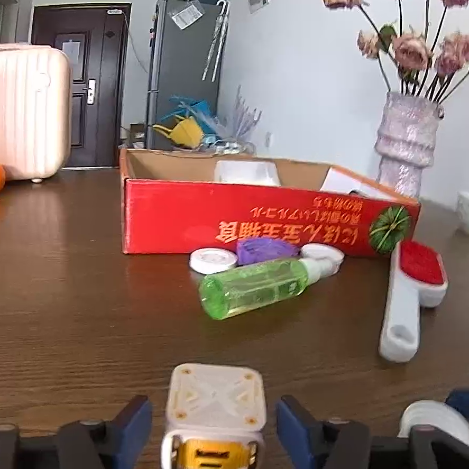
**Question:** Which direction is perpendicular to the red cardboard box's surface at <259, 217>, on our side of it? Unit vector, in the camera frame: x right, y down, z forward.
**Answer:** [0.24, 0.38, -0.89]

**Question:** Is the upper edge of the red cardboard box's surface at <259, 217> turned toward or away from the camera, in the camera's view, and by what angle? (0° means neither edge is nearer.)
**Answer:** 21 degrees toward the camera

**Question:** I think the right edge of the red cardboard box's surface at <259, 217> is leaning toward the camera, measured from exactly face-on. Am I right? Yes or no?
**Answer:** no

